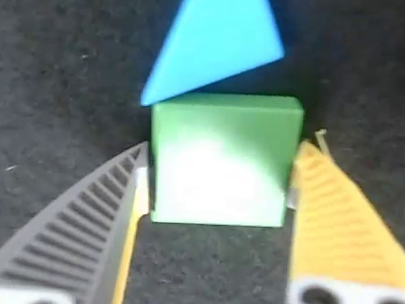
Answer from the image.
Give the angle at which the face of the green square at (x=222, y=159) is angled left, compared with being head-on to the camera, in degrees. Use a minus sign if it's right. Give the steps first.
Normal (right, down, forward): (0.05, 0.50, -0.86)
Result: -6
